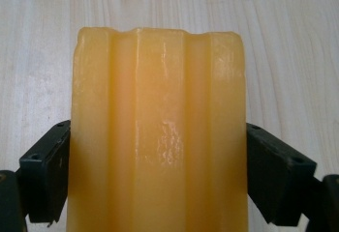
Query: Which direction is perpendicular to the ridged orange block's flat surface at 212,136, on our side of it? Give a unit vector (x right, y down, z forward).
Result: [0.16, -0.11, -0.98]
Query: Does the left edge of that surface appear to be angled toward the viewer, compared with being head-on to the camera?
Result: Yes
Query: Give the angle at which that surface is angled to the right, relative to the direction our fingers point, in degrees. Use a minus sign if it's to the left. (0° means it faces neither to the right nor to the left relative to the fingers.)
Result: -1
